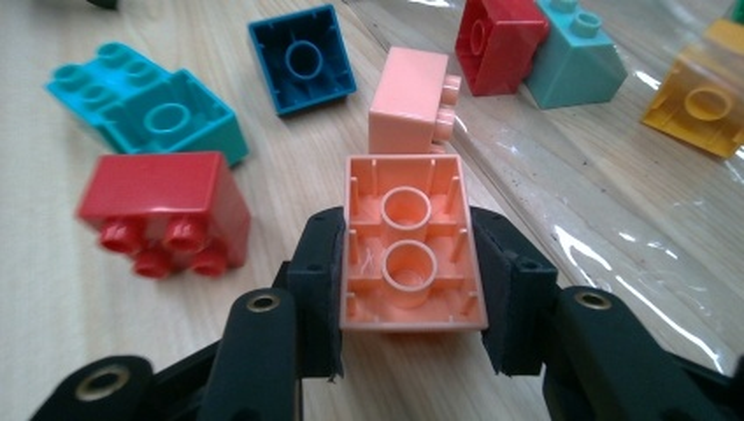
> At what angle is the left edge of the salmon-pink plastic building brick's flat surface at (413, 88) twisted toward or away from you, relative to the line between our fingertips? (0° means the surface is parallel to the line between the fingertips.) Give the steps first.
Normal (right, down, forward): (0.00, -0.53, -0.85)
Line between the fingertips: (1.00, 0.01, 0.01)
Result: 0 degrees.
